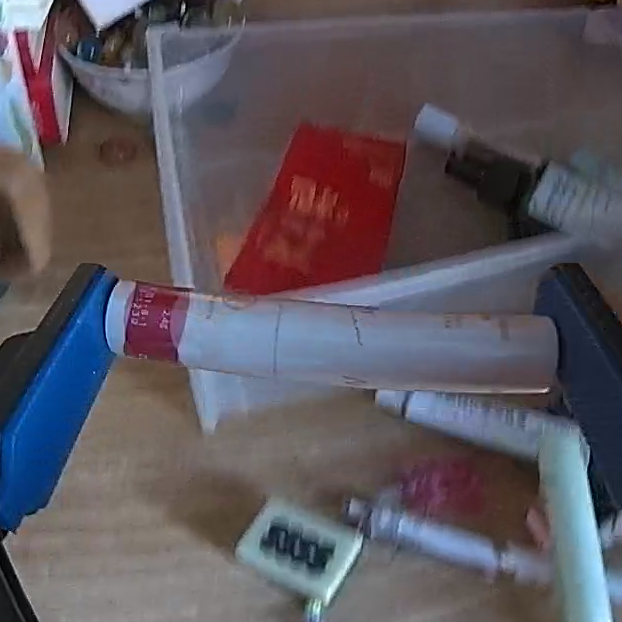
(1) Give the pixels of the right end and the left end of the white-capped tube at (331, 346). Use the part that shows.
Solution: (557, 356) and (106, 313)
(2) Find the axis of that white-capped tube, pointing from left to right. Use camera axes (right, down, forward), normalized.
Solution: x=0.99, y=0.10, z=-0.04
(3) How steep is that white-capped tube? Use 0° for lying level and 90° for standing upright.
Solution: 2°
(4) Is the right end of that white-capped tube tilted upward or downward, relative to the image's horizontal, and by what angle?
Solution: down by 5°
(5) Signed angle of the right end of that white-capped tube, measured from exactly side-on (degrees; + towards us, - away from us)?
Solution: 0
